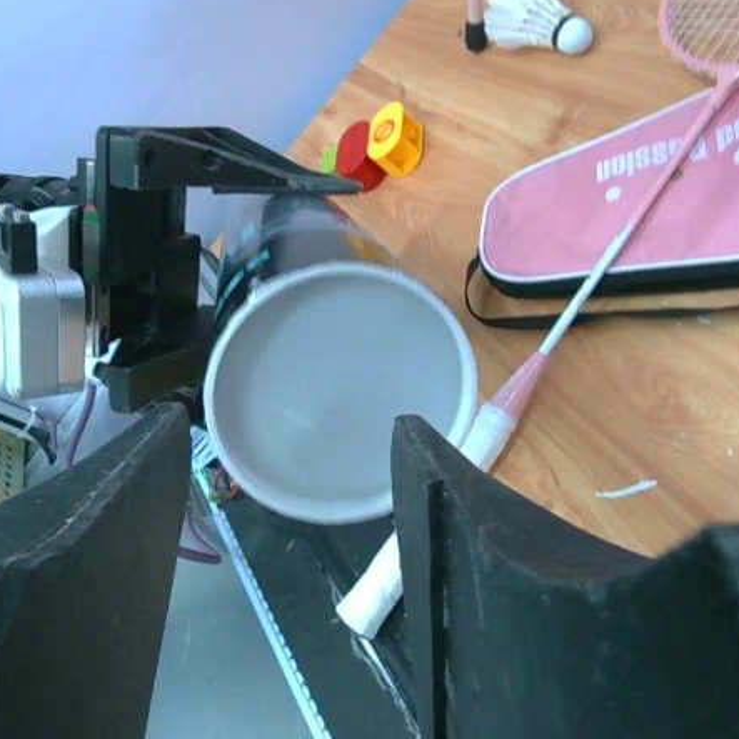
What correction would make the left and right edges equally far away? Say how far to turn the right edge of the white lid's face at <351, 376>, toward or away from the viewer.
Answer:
Turn it 4 deg away from the viewer
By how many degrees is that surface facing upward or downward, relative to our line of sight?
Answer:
18 deg downward
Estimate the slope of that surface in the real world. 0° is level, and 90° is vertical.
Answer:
56 deg
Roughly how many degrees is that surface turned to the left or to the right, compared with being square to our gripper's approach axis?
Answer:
7 deg to the left
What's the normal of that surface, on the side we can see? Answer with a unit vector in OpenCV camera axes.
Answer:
x=-0.04, y=0.30, z=-0.95
